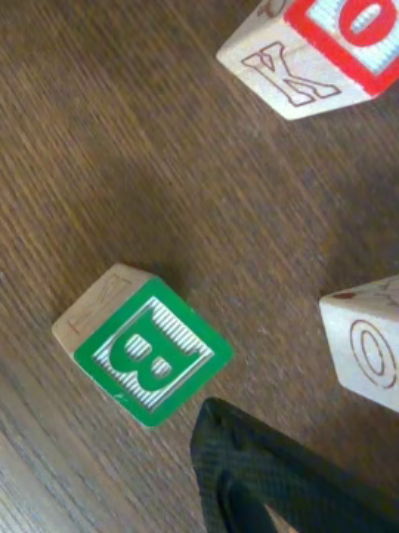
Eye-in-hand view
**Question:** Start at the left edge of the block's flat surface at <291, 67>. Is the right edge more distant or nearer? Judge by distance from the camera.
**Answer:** nearer

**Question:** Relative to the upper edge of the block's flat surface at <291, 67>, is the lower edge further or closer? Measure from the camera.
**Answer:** further

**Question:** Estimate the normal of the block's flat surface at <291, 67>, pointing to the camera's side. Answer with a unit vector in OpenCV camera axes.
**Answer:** x=-0.62, y=0.75, z=-0.23

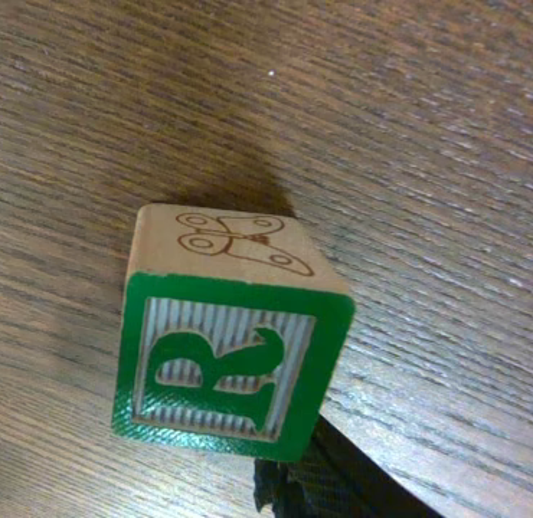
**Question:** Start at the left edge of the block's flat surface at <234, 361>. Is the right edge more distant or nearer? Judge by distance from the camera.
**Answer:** more distant

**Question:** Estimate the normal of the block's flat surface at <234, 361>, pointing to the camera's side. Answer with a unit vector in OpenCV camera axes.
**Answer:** x=0.22, y=0.35, z=-0.91

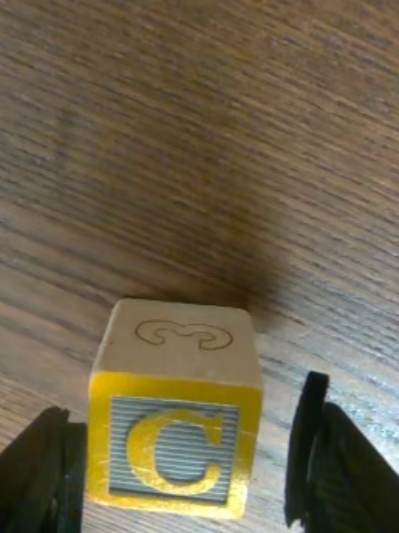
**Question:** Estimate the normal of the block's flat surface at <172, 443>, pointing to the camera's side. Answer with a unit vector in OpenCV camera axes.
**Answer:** x=-0.01, y=0.18, z=-0.98

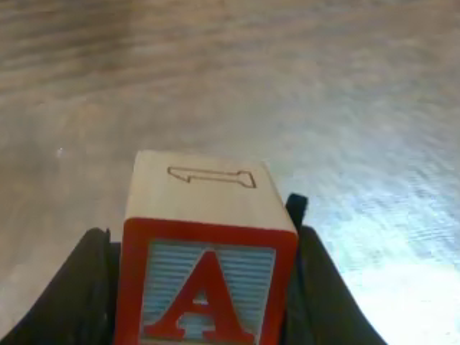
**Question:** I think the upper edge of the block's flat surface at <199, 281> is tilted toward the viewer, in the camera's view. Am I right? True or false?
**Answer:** true

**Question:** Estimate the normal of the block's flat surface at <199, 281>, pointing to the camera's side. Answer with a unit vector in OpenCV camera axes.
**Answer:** x=0.15, y=0.24, z=-0.96

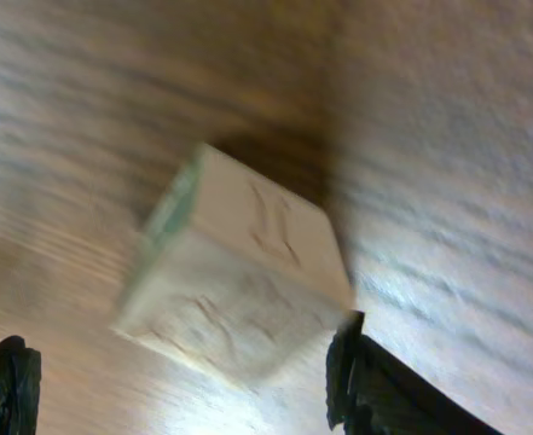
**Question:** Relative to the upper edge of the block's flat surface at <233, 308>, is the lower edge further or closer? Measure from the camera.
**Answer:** further

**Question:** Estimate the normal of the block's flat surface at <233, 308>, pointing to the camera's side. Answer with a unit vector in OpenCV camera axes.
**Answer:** x=0.08, y=0.51, z=-0.86

